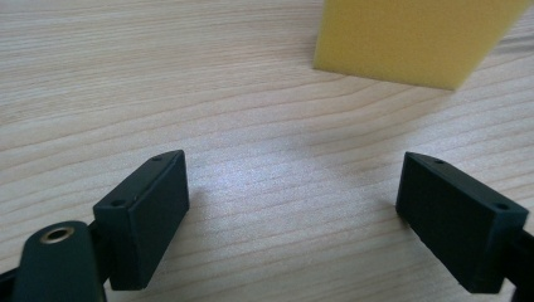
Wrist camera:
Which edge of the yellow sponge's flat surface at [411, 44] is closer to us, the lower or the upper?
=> upper
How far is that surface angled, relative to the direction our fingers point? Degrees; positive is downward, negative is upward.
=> 43
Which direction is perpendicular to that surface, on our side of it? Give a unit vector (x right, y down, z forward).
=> x=-0.21, y=0.85, z=-0.48
